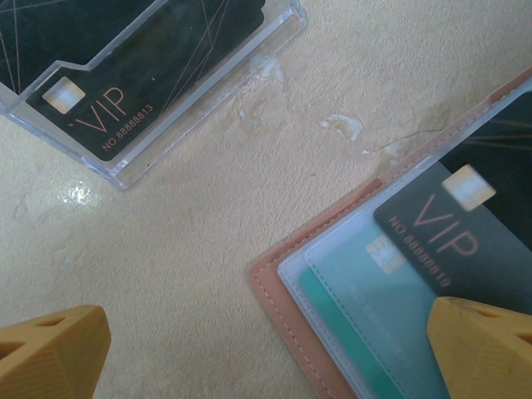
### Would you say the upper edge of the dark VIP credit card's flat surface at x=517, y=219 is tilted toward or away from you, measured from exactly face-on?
away

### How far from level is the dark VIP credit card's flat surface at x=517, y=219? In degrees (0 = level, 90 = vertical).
7 degrees

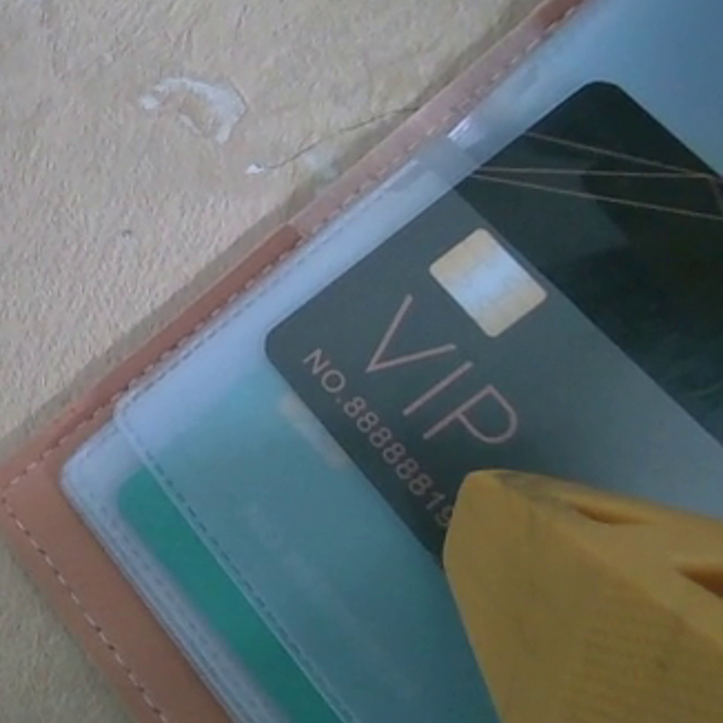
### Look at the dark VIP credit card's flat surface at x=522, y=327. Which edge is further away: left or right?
right

